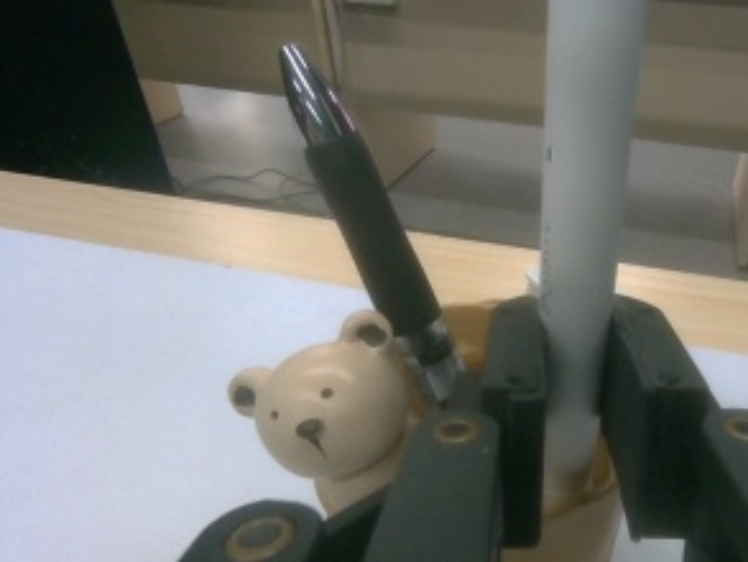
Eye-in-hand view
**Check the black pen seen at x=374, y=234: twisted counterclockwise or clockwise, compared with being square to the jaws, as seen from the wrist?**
CCW

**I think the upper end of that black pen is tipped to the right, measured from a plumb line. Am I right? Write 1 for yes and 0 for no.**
0

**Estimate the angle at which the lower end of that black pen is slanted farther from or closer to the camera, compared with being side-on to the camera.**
9 degrees farther

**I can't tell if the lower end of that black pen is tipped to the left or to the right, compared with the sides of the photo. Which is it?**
right

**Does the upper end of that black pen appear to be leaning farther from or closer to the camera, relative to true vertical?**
farther

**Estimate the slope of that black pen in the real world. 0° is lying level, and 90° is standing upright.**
65 degrees

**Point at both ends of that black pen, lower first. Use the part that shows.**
x=451, y=397 and x=286, y=45

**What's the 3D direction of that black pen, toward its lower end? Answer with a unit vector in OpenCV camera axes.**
[0.41, 0.88, 0.22]

